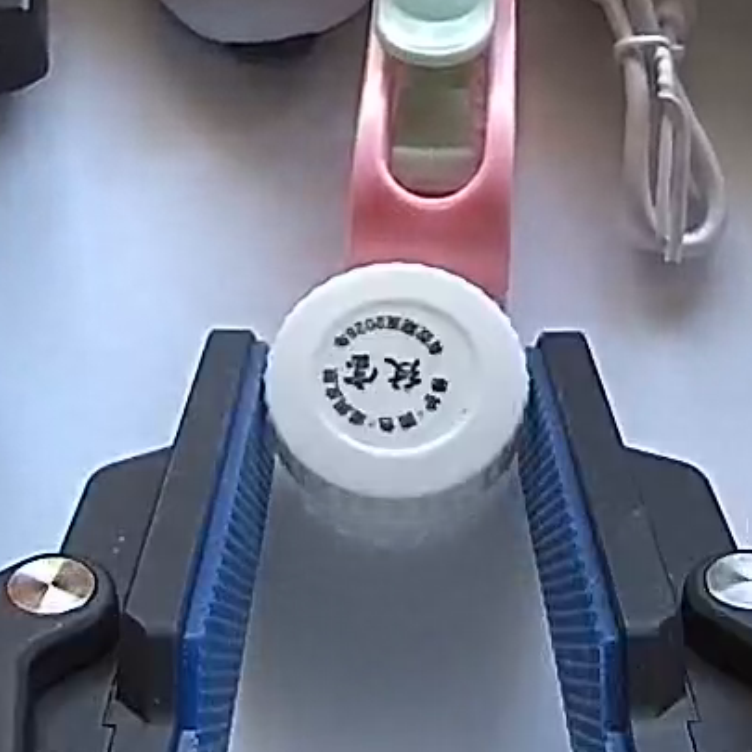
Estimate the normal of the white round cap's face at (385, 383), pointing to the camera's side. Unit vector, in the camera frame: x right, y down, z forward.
x=-0.05, y=-0.38, z=-0.92
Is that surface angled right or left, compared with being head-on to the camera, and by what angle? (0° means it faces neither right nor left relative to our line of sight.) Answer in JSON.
{"direction": "left", "degrees": 3}
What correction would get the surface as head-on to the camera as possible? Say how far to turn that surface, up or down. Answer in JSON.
{"turn": "down", "degrees": 22}
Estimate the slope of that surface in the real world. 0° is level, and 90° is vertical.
4°.
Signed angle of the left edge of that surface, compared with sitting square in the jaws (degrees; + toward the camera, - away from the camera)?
-3
